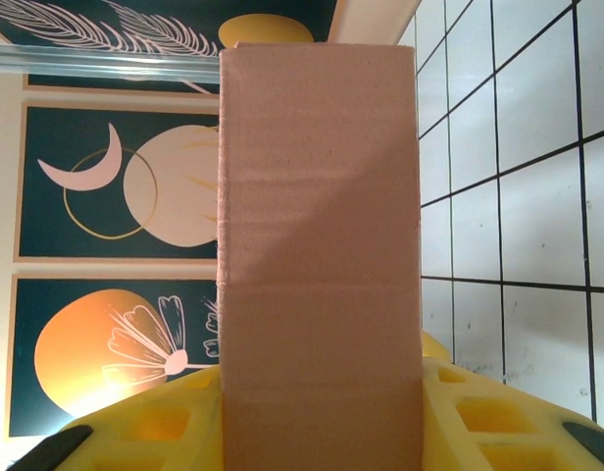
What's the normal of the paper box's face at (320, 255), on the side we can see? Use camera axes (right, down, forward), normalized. [-0.04, -0.05, -1.00]
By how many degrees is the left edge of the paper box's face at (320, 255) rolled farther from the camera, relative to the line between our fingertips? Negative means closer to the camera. 0
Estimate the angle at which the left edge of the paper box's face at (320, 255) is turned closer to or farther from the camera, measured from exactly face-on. 0°
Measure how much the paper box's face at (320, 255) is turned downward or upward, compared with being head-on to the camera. 0°
